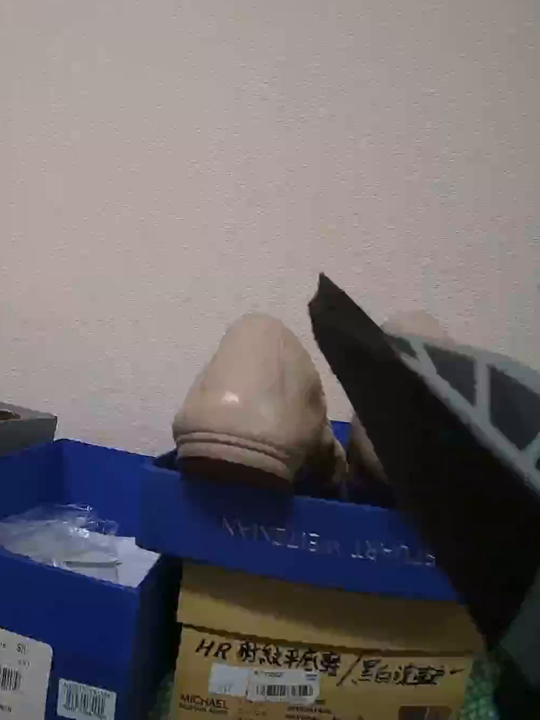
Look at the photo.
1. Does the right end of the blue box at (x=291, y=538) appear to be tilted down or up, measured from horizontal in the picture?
down
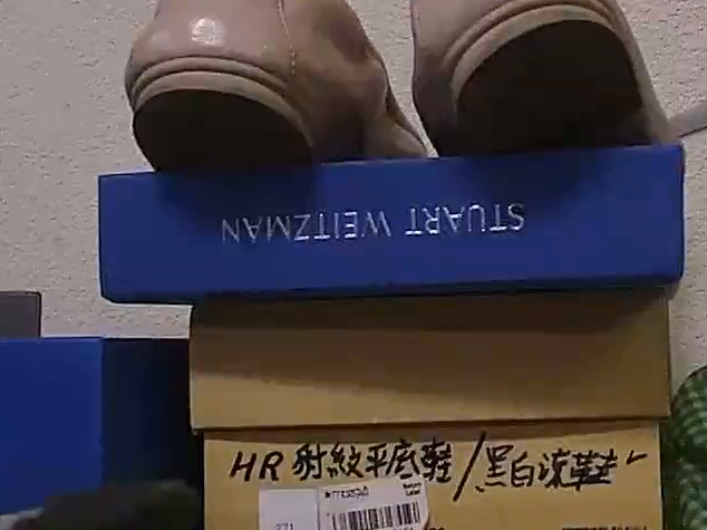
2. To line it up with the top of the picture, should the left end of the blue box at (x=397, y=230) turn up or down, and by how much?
turn it 2° up
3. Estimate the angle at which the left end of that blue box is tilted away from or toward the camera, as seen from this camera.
14° away
